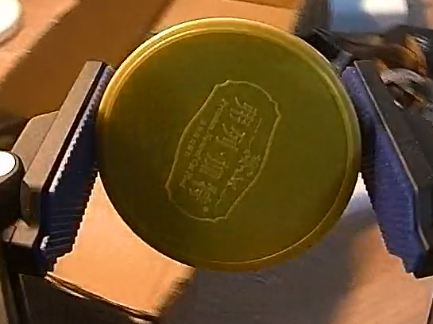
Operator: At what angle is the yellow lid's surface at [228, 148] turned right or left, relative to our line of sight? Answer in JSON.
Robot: {"direction": "left", "degrees": 2}
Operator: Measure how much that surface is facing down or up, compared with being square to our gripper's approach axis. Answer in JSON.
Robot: {"direction": "up", "degrees": 26}
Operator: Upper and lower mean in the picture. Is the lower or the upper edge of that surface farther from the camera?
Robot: lower
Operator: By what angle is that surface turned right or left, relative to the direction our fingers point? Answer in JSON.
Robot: {"direction": "left", "degrees": 3}
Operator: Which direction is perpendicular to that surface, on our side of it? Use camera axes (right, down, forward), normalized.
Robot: [-0.06, 0.26, -0.96]
